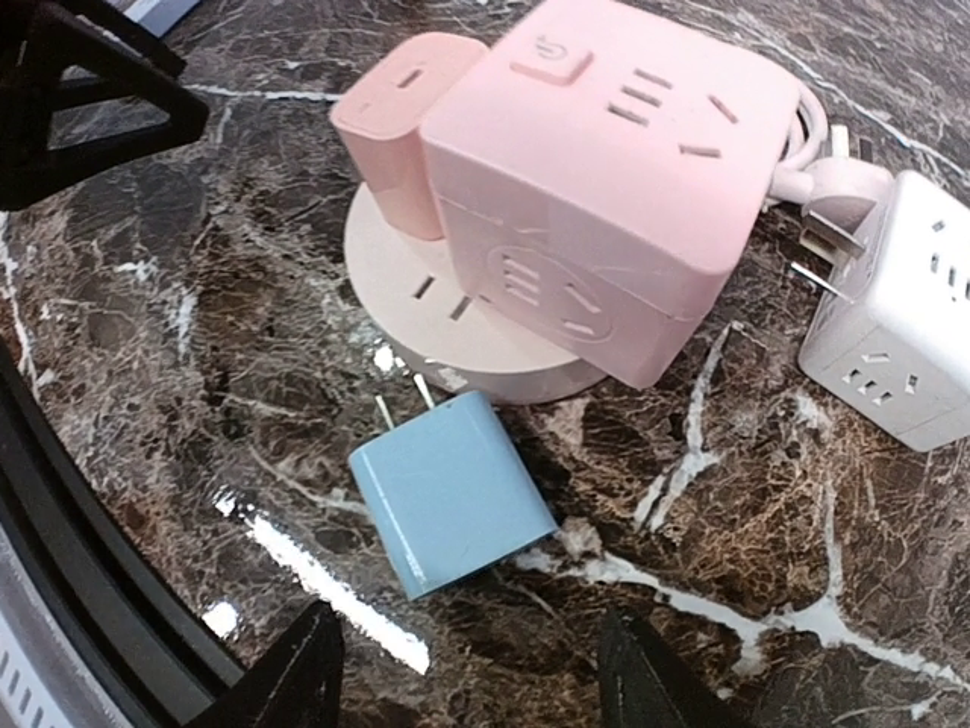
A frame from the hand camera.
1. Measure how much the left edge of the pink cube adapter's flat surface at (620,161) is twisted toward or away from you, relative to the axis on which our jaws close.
Away from me by 6 degrees.
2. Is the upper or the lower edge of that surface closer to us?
The lower edge.
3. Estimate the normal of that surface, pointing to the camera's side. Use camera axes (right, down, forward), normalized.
[-0.09, -0.33, -0.94]
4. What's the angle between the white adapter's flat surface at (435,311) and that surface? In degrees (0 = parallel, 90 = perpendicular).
1 degree.
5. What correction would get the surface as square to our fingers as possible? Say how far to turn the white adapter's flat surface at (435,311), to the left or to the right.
Turn it to the right by 10 degrees.
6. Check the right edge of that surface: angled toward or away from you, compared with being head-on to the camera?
Toward me.
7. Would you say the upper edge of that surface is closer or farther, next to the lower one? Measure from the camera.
Farther.
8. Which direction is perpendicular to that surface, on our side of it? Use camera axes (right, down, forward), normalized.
[-0.10, -0.33, -0.94]
